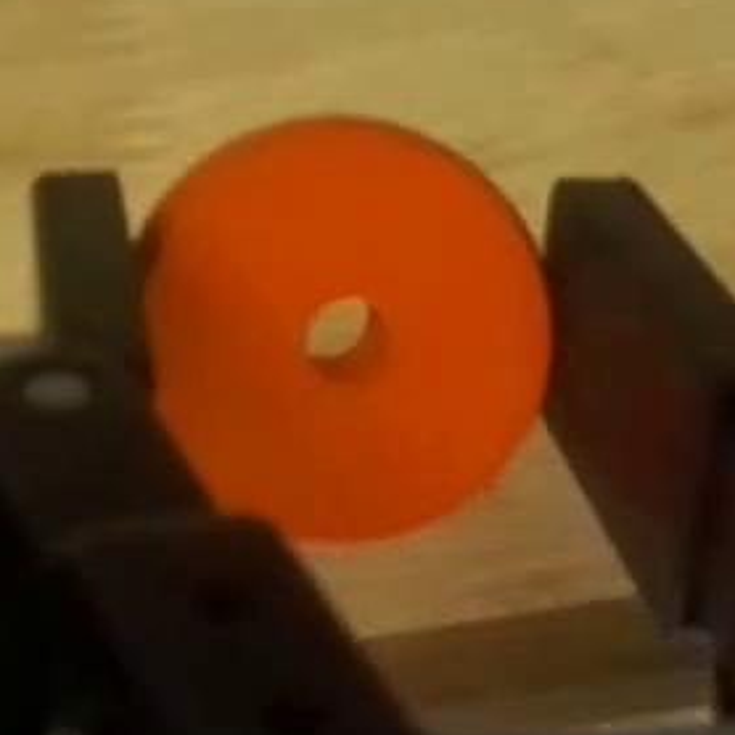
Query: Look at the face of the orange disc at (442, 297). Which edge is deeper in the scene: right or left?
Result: the right edge
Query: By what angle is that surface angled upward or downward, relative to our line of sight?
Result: downward by 6°
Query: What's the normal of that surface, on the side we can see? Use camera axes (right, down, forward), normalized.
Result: x=0.12, y=0.15, z=-0.98
